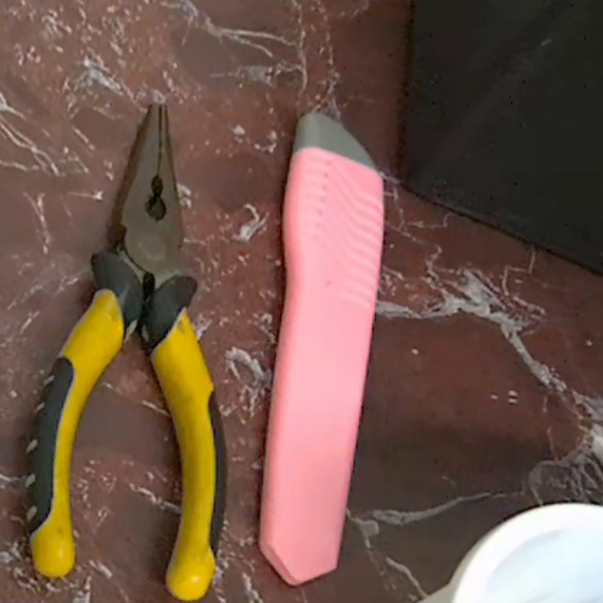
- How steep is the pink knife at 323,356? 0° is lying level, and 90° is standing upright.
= 4°
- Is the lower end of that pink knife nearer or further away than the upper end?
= nearer
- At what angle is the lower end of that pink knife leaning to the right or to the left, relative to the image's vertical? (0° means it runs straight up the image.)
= 6° to the left
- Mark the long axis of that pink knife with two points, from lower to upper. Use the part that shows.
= 300,584 and 348,113
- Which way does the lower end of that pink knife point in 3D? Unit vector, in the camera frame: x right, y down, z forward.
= (-0.08, 0.83, -0.55)
